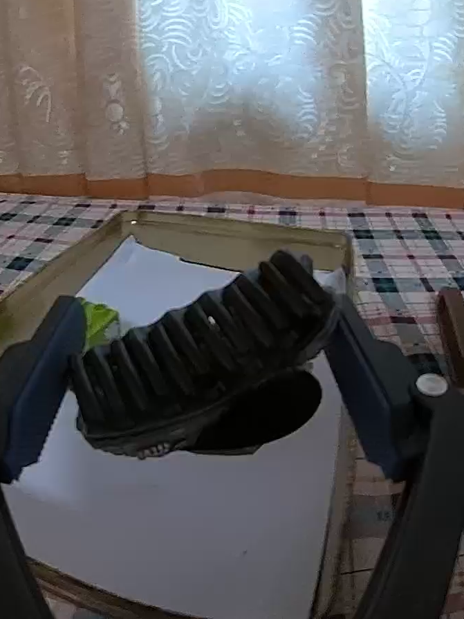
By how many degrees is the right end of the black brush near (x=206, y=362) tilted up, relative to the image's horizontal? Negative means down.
32
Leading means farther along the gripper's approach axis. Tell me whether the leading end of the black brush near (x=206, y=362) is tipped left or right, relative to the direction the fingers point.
right
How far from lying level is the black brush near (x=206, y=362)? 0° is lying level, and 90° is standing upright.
20 degrees
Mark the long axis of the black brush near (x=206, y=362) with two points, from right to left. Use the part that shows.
(x=325, y=281) and (x=81, y=432)
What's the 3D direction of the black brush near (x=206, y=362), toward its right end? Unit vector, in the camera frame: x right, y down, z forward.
x=0.82, y=-0.53, z=0.21
